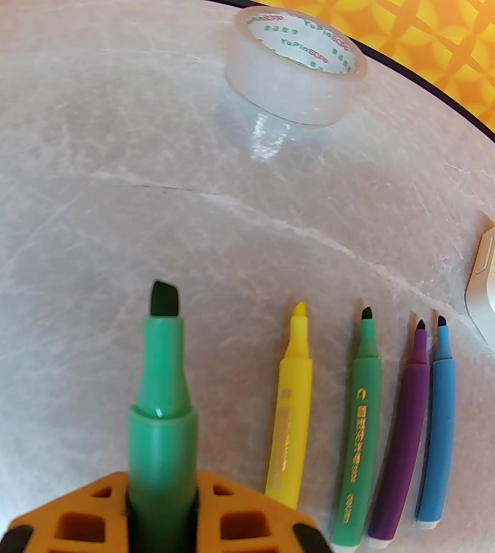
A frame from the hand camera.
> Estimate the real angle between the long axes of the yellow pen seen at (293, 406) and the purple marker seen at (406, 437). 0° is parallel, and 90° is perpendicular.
9 deg
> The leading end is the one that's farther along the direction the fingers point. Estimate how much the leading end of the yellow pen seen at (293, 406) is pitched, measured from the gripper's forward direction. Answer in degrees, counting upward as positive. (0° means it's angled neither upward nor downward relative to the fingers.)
42
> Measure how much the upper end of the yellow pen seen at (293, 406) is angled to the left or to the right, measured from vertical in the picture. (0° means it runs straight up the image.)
right by 5 deg
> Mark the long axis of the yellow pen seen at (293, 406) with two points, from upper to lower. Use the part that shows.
(297, 302) and (280, 507)
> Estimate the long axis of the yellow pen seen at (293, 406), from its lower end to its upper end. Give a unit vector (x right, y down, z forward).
(0.04, -0.91, 0.42)
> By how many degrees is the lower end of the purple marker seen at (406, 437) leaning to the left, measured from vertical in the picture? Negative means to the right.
12
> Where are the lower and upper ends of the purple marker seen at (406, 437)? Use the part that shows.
(373, 548) and (420, 320)
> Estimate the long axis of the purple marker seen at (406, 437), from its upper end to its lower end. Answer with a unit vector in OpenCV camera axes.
(-0.20, 0.89, -0.42)
